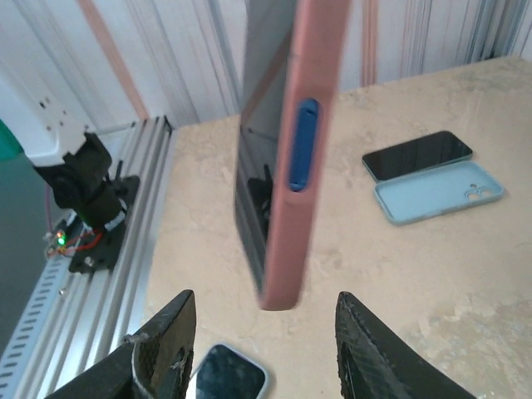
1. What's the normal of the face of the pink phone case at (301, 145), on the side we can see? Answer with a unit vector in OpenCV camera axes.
[0.02, 0.36, -0.93]
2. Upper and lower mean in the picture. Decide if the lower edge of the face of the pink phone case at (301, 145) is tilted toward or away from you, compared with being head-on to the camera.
Away.
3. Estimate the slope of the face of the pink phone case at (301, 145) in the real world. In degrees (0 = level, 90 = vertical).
67°.
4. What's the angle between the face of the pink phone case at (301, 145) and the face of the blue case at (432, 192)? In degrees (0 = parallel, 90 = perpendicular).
65°.
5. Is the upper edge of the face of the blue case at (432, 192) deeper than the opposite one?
Yes.
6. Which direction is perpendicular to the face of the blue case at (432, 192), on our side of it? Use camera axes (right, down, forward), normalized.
[-0.19, -0.67, -0.71]
